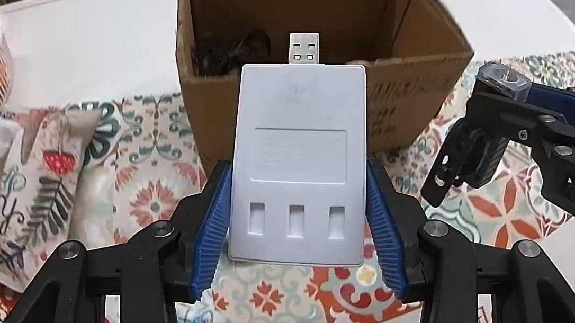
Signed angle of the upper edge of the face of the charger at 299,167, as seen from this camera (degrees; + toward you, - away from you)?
-3
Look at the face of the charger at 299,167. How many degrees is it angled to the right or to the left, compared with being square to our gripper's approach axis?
1 deg left
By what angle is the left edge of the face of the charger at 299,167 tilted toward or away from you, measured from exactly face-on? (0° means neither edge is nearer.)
0 deg
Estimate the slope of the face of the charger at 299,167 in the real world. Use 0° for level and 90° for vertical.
24 deg
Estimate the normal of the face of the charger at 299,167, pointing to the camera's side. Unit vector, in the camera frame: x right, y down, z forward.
x=-0.04, y=-0.07, z=-1.00
